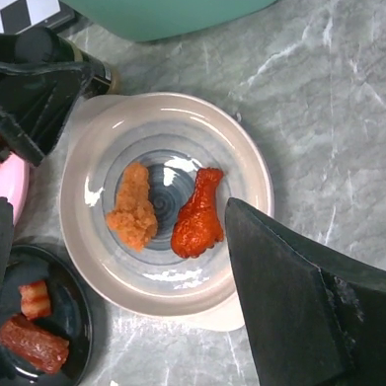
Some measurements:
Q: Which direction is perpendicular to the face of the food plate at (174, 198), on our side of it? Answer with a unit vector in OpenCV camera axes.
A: (-0.27, 0.03, -0.96)
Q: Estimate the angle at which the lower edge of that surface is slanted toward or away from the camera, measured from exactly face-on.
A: 2° away from the camera
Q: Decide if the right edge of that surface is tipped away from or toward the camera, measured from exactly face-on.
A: Toward the camera
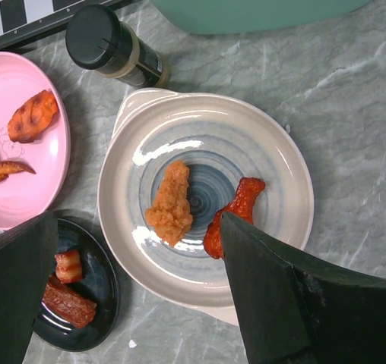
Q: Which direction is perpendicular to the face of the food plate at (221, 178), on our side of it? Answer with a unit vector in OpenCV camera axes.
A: (-0.25, 0.09, -0.96)
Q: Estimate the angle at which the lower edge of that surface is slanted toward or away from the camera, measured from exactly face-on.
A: 5° away from the camera
